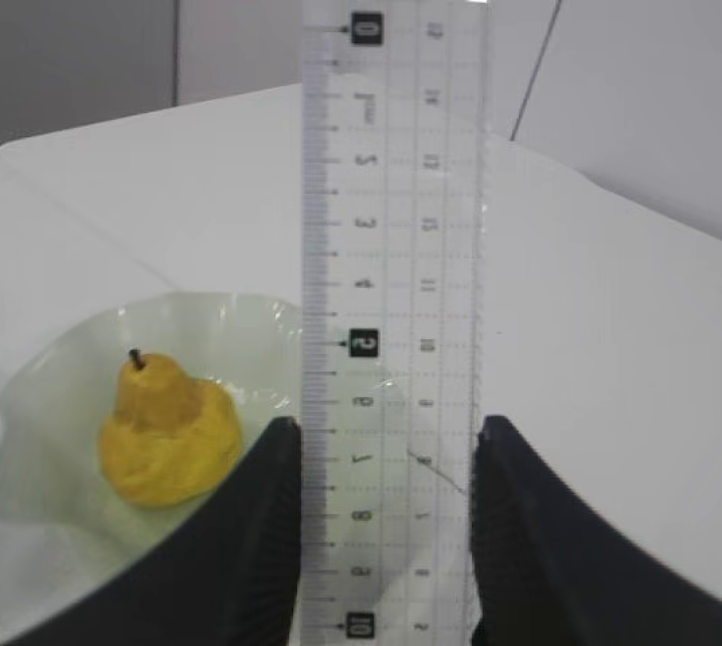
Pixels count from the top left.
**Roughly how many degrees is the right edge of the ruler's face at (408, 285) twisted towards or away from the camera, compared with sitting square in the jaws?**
away by 1 deg

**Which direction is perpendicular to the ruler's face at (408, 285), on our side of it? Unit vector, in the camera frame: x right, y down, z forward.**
x=0.00, y=0.05, z=-1.00

